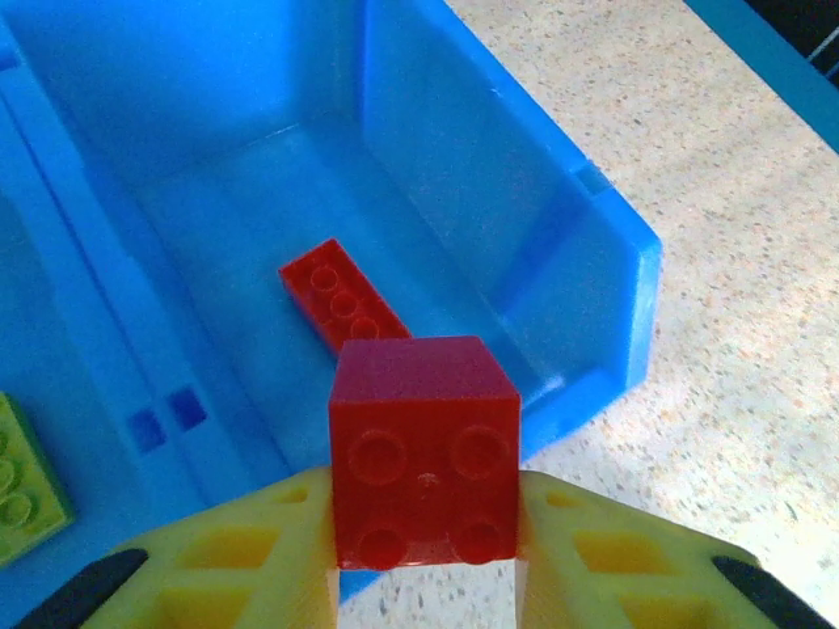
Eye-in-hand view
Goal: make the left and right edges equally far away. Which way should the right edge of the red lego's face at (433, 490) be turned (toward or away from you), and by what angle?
Turn it toward me by 5°
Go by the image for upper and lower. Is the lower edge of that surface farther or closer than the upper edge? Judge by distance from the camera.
Farther
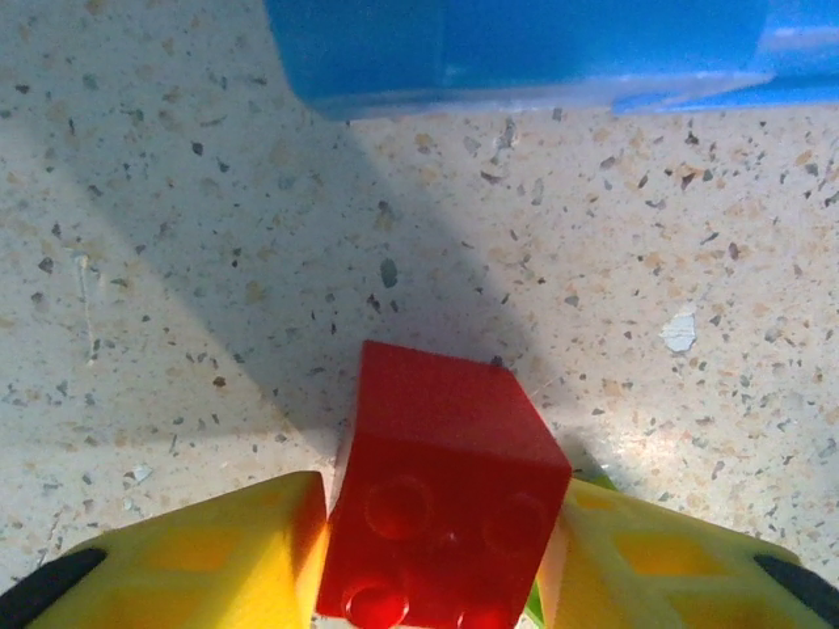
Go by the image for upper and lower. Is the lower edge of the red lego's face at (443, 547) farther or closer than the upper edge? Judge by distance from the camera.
Farther
